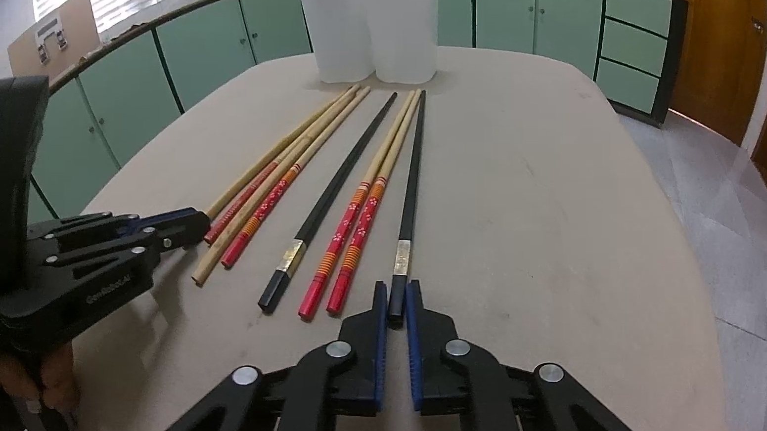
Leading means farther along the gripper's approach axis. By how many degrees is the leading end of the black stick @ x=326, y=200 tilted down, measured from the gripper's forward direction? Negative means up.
-29
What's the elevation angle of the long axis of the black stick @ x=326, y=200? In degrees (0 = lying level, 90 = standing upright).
1 degree
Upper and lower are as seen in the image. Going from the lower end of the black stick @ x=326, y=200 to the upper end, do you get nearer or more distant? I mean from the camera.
More distant
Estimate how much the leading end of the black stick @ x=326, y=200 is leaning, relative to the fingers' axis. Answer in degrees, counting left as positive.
-16
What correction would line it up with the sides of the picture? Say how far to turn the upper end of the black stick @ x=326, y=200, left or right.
Turn it 31 degrees left
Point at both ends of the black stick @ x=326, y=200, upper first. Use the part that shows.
x=396, y=93 and x=263, y=312
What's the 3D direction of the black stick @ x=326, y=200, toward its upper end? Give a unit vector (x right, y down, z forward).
(0.27, -0.68, 0.68)
